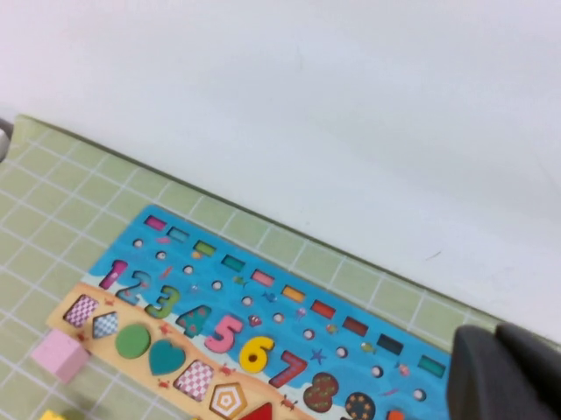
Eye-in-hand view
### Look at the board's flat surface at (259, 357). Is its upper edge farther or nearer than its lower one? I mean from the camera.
Farther

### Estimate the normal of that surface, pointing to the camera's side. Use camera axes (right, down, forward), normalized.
(0.02, -0.57, -0.82)

